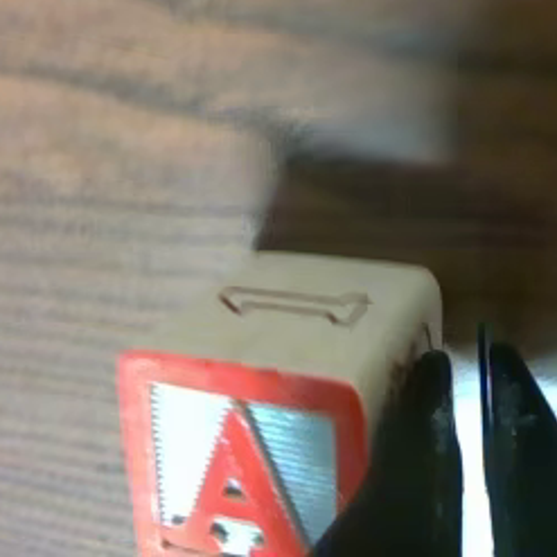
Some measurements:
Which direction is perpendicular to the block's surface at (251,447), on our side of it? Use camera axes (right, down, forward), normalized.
(-0.45, 0.34, -0.82)
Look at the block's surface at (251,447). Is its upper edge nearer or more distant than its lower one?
nearer
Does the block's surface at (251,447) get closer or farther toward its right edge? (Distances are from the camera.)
closer
